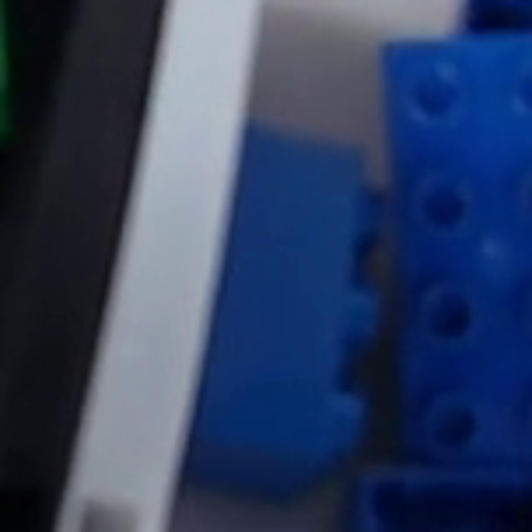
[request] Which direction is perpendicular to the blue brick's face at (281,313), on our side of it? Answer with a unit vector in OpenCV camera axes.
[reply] [0.13, -0.31, -0.94]
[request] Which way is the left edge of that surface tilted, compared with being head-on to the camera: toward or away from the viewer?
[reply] toward the viewer
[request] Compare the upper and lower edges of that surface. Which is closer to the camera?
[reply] the lower edge
